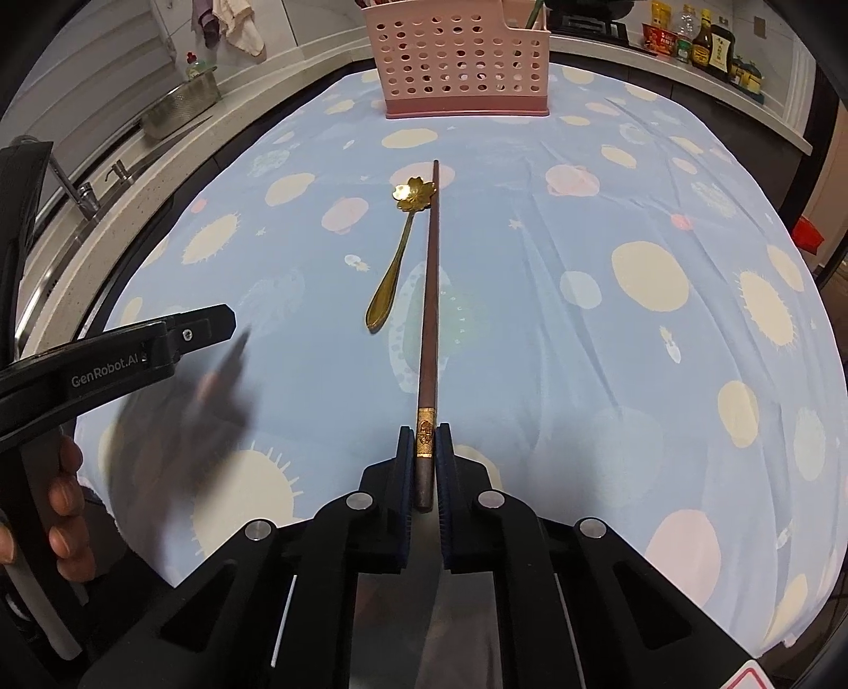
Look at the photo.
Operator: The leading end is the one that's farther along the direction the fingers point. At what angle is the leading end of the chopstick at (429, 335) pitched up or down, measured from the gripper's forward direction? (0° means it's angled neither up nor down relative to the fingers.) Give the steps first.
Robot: Ends: upper (436, 160); lower (422, 511)
Axis, lower to upper (right, down, forward): x=0.04, y=-0.85, z=0.53
Fingers: x=0.00, y=-0.22, z=0.98
Result: up by 45°
